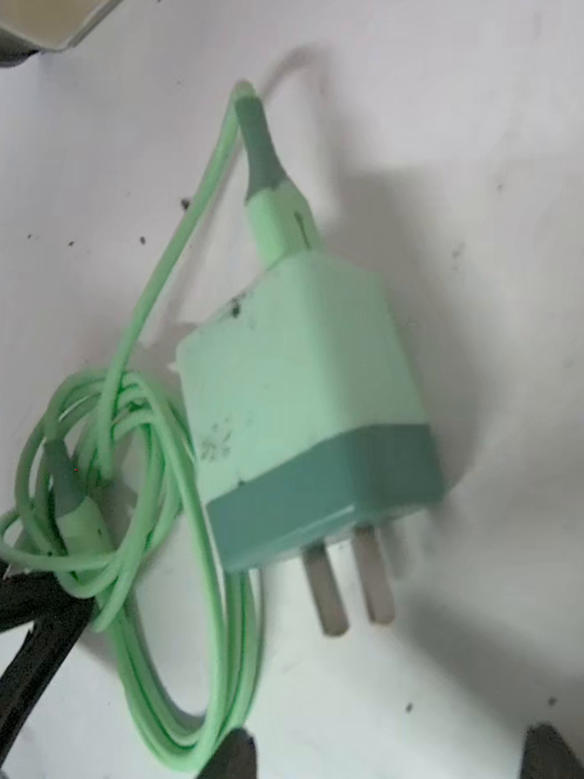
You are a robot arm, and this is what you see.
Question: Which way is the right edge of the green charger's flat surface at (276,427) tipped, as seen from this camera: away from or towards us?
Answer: Towards

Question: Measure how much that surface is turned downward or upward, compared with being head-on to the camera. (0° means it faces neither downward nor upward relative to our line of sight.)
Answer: Up by 3°

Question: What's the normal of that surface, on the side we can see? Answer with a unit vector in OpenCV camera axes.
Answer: [-0.68, -0.09, -0.73]

